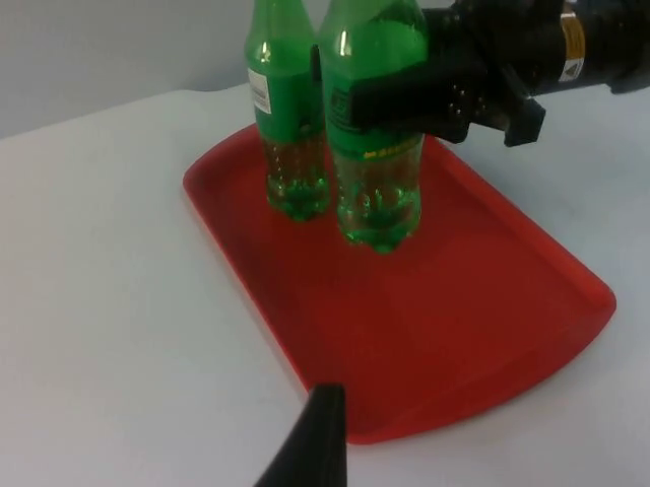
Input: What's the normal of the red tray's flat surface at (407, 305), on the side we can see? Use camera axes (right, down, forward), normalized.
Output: (-0.03, -0.71, -0.71)
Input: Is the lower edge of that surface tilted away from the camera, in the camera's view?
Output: no
